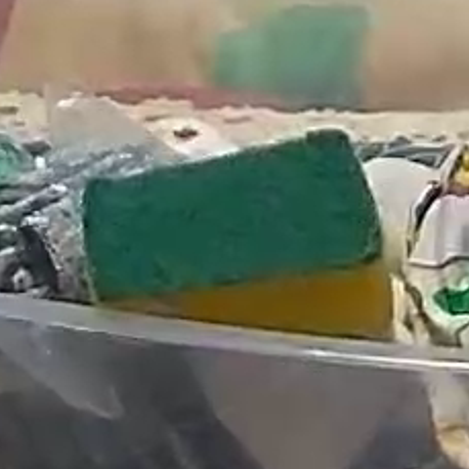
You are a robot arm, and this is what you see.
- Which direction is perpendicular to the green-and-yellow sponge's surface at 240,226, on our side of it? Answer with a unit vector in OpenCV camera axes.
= x=-0.18, y=-0.44, z=-0.88
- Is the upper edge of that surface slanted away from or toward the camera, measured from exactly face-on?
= away
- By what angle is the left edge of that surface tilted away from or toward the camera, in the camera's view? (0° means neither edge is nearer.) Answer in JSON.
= {"direction": "away", "degrees": 11}
